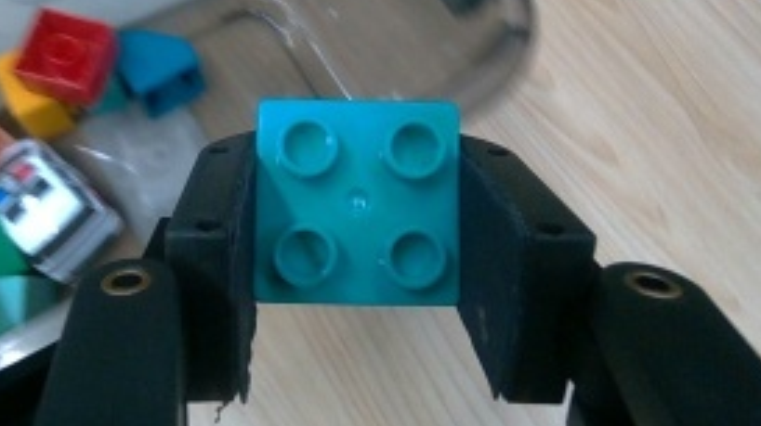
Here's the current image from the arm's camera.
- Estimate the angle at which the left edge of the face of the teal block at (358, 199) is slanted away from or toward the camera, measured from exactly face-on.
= 4 degrees toward
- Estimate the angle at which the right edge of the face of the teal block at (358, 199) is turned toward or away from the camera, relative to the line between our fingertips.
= 2 degrees toward
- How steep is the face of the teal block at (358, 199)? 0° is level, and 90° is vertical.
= 16 degrees
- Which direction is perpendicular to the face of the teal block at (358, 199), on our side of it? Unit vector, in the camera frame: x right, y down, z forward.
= x=0.11, y=0.01, z=-0.99
